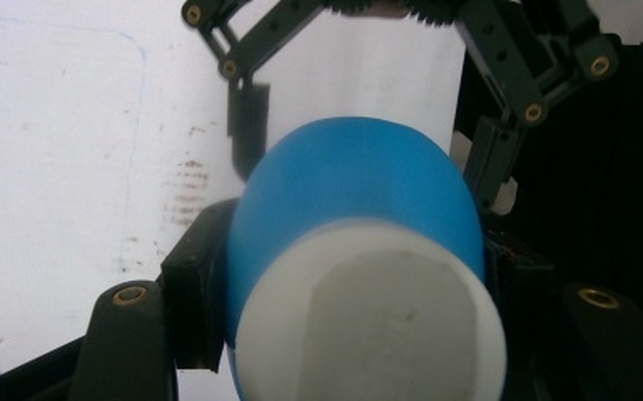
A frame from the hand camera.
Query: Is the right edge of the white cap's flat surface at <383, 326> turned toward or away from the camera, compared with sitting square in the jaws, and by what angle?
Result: 0 degrees
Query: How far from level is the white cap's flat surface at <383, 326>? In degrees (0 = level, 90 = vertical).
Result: 5 degrees
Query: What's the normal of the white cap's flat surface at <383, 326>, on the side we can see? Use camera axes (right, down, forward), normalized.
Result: (0.04, -0.06, -1.00)
